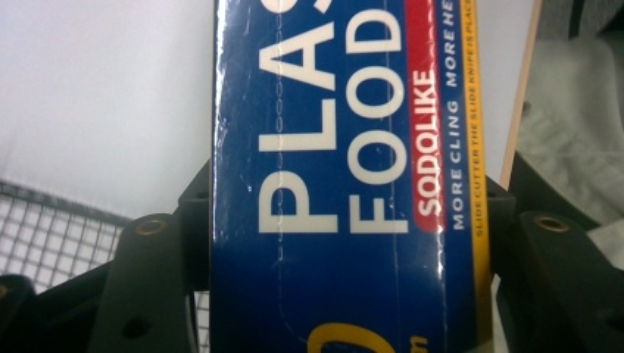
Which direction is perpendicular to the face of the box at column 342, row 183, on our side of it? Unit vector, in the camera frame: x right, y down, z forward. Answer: x=-0.12, y=-0.13, z=-0.98
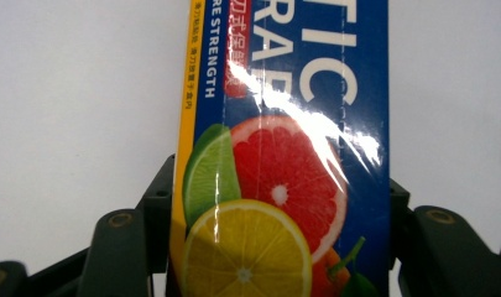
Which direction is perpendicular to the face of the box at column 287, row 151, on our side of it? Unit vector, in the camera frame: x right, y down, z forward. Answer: x=0.05, y=-0.13, z=-0.99
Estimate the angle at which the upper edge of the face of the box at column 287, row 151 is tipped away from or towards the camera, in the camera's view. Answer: 7 degrees away
